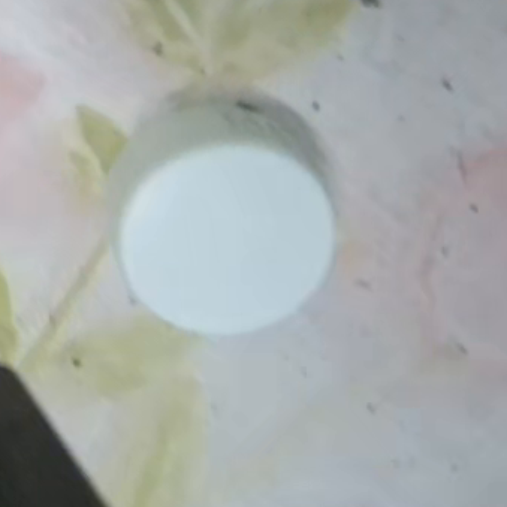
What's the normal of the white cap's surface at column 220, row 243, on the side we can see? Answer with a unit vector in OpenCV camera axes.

x=0.32, y=0.56, z=-0.77

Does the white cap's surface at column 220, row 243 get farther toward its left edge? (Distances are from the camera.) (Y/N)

N

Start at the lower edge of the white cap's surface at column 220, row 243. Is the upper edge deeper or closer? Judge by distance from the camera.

Closer

